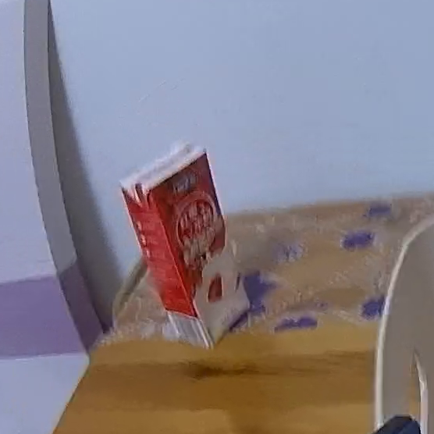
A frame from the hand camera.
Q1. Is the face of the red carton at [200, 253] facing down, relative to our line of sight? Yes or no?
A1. yes

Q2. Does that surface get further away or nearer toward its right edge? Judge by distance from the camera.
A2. further away

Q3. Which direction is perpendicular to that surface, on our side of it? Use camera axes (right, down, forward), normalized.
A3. x=0.72, y=0.09, z=-0.69

